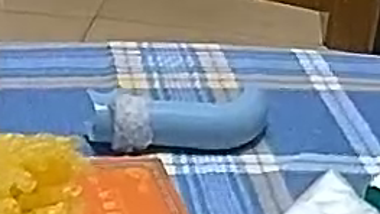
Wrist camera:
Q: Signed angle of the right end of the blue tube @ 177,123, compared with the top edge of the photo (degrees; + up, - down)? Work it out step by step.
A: Ends: right 268,123; left 85,125
Result: 0
